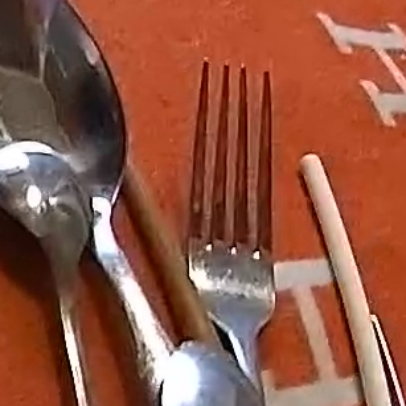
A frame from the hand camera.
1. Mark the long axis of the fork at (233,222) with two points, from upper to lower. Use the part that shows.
(220,61) and (231,384)
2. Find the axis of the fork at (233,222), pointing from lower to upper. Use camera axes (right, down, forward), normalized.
(0.01, -0.74, 0.67)
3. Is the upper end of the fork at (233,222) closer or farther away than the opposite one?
Farther away.
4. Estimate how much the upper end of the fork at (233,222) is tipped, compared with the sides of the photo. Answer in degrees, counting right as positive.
-2
